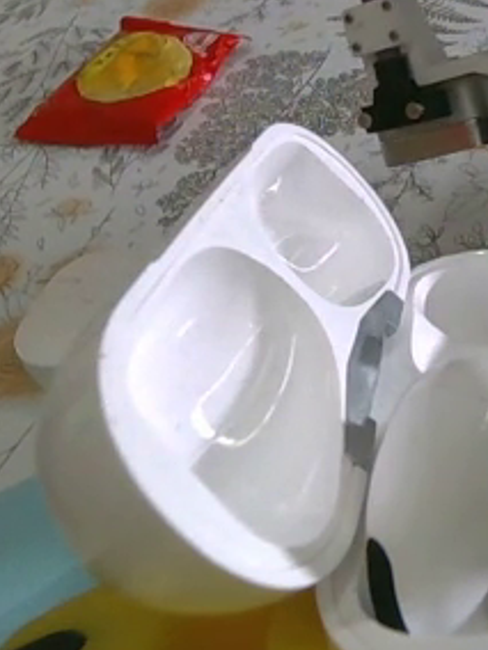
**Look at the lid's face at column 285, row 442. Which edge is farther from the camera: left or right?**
right

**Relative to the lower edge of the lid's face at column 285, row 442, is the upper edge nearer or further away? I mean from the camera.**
further away

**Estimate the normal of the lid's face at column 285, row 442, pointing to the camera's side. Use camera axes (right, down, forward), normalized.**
x=0.53, y=-0.53, z=-0.66

